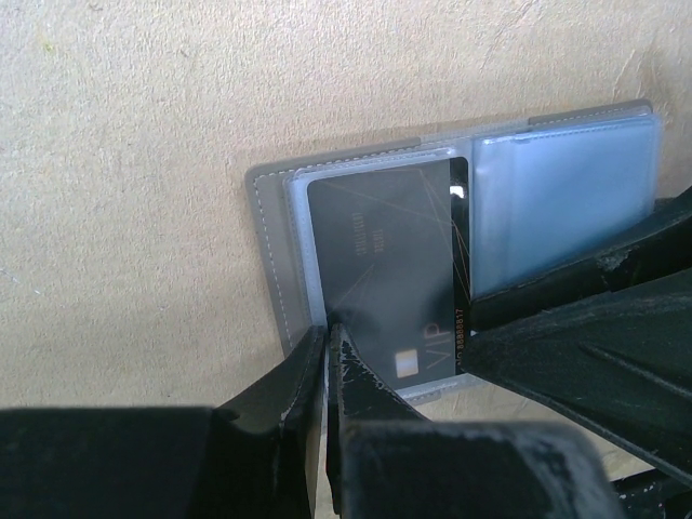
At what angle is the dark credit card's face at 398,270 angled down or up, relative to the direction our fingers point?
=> 31 degrees up
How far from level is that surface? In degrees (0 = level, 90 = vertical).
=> 4 degrees
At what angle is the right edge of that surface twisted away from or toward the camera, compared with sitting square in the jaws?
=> 11 degrees away
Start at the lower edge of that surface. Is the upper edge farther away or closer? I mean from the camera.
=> Closer
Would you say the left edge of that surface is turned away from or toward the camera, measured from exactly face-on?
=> Toward
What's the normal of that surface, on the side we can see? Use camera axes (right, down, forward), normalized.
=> x=0.19, y=0.28, z=-0.94
